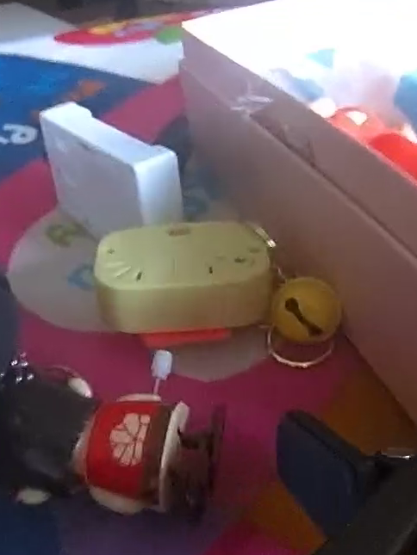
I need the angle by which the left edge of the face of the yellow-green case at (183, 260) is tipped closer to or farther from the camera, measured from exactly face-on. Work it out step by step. Normal (right, down, forward): (-0.03, -0.77, -0.63)
Result: Farther from the camera by 5 degrees
